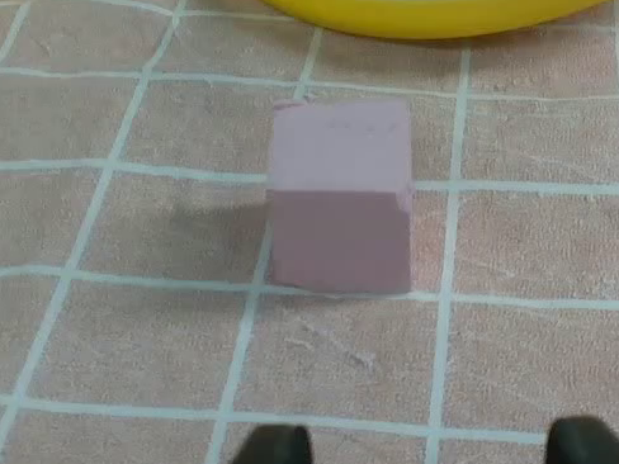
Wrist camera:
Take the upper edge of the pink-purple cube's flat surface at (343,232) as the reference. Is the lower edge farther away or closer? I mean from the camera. Farther away.
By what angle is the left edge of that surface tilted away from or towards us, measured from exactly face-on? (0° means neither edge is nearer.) 7° away.
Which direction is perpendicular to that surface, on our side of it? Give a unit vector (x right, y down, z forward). (-0.11, 0.72, -0.69)
